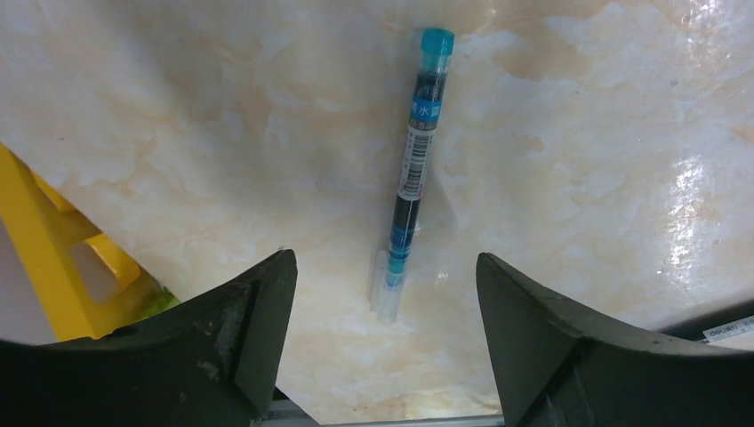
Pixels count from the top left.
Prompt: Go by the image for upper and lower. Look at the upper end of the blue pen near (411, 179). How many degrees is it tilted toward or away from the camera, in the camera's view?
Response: 40 degrees toward the camera

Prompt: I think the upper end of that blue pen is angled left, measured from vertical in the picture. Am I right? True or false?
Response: false

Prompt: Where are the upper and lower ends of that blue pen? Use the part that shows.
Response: (442, 29) and (383, 320)

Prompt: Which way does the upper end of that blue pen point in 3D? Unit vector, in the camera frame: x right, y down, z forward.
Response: (0.11, -0.75, -0.65)

